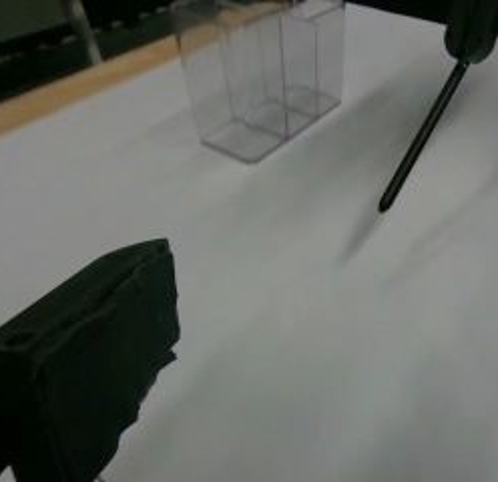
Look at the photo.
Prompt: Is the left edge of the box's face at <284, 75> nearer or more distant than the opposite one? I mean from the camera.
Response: nearer

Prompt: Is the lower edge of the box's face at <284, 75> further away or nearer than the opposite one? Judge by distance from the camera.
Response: further away

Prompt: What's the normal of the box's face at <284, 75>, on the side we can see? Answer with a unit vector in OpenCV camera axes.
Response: (0.74, 0.41, -0.54)

